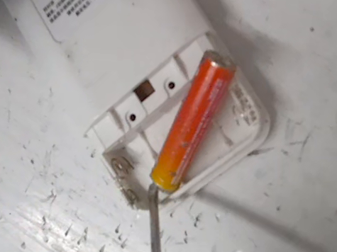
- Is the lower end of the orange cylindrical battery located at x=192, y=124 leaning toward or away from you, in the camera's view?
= Away from me.
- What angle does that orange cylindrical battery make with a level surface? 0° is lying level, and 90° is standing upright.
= 12 deg.
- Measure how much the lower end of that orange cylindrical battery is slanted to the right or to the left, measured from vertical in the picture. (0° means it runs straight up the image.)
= 25 deg to the left.
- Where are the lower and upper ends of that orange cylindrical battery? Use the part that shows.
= x=161, y=189 and x=223, y=56
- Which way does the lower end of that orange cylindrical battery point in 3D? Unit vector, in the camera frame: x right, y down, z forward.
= (-0.40, 0.85, 0.33)
